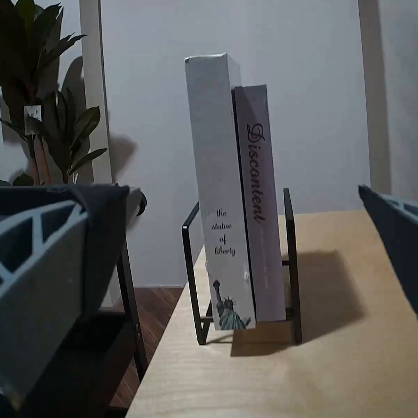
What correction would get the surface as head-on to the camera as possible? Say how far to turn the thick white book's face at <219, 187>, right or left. Turn it right by 6 degrees
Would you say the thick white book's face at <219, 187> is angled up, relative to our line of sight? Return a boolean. False
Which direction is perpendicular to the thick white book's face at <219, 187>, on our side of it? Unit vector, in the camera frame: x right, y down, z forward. (-0.12, 0.34, -0.93)
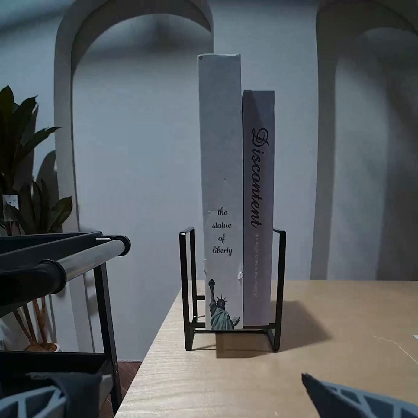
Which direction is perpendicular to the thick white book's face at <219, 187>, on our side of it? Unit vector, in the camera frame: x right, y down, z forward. (0.02, -0.01, -1.00)
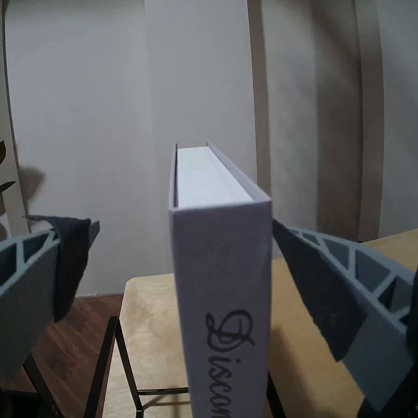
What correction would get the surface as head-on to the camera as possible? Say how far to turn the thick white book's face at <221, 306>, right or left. Turn it left by 2 degrees
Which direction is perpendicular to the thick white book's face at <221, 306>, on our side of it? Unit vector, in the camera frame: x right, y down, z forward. (-0.01, 0.35, -0.94)
